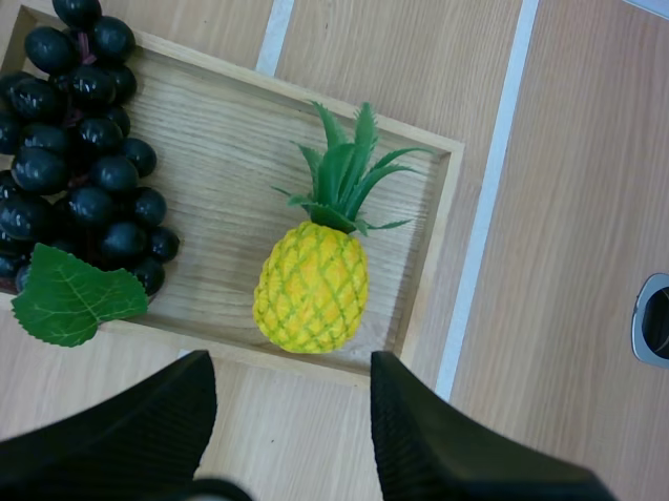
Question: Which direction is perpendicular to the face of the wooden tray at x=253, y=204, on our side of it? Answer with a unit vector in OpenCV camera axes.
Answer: x=0.17, y=-0.01, z=-0.99

